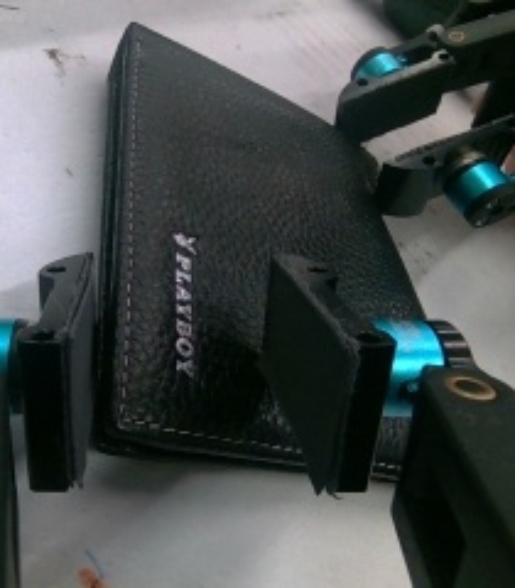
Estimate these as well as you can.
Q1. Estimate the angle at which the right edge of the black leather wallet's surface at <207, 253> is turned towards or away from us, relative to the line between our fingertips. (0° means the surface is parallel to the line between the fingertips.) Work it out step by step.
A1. Normal (right, down, forward): [0.59, -0.47, -0.66]
Line between the fingertips: [0.97, 0.00, 0.22]
Result: Away by 26 degrees.

